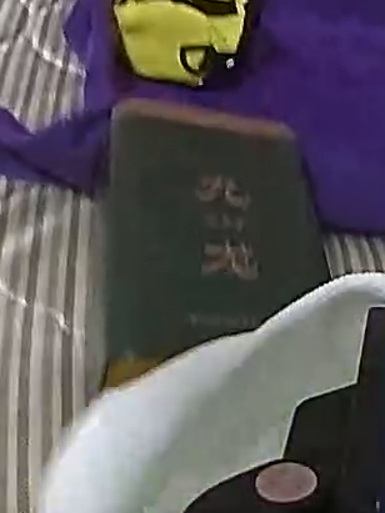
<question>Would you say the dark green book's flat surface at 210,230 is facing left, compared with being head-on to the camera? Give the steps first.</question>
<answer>Normal (right, down, forward): [0.19, -0.65, -0.74]
Result: no</answer>
